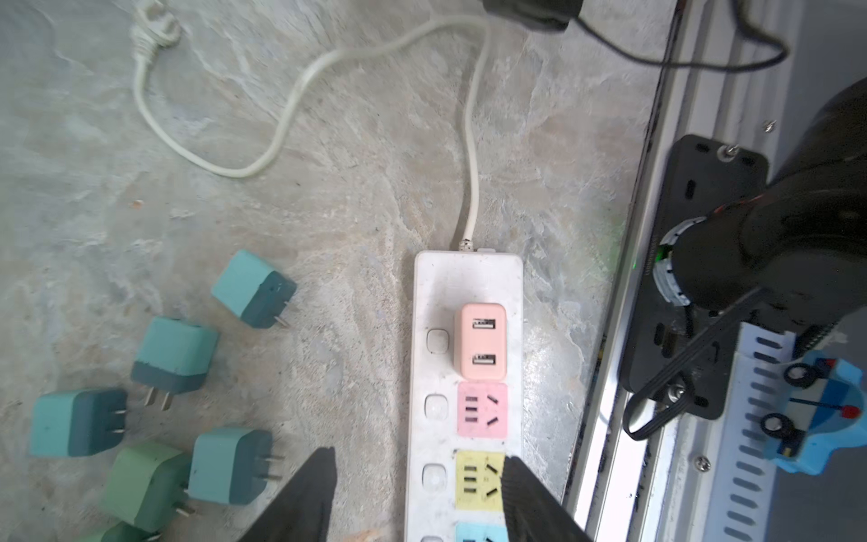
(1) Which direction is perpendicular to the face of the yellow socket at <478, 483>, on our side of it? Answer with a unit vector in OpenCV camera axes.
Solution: [0.02, -0.18, -0.98]
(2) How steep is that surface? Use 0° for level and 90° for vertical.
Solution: 0 deg
